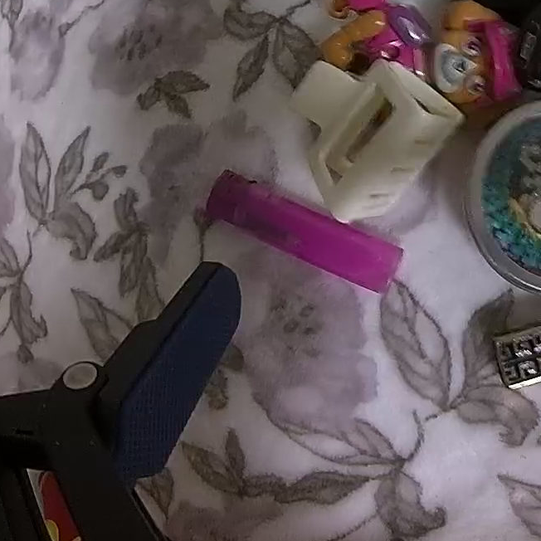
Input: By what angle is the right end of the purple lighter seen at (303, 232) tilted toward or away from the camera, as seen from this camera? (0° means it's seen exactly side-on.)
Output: Toward by 18°
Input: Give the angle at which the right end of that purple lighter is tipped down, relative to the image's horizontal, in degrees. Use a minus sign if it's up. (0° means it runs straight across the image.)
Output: 26
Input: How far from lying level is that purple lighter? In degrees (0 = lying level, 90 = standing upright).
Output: 1°
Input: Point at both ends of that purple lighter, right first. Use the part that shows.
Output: (395, 274) and (213, 185)
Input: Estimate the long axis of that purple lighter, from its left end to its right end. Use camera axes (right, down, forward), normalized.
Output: x=0.84, y=0.43, z=-0.33
